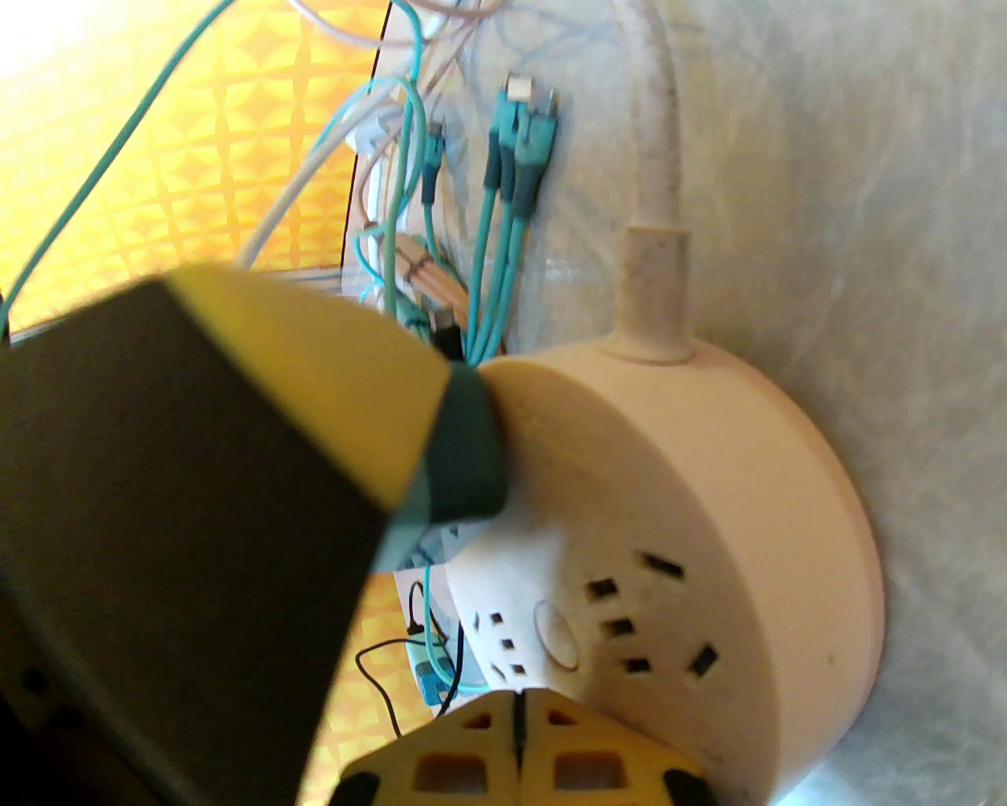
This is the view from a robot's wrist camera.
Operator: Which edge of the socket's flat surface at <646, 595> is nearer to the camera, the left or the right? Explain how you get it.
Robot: Normal (right, down, forward): [-0.82, 0.21, -0.54]
Result: Right
